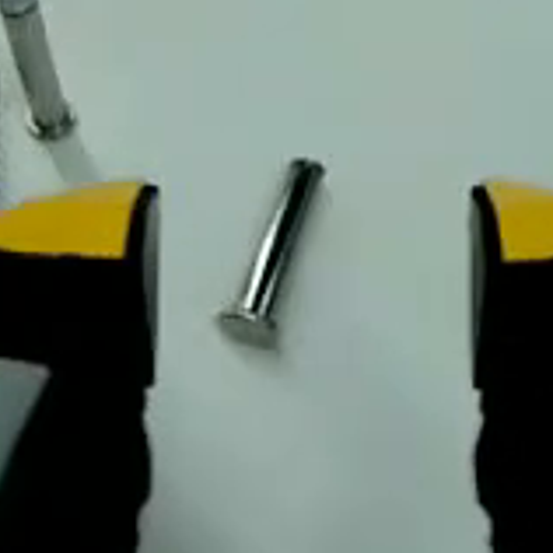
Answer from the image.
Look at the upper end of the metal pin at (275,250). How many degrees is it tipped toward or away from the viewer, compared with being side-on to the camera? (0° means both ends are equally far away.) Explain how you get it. Ends: upper (307,158); lower (243,341)
Axis, lower to upper (right, down, forward): [0.27, -0.83, 0.49]
Result: Away from the viewer by 32 degrees
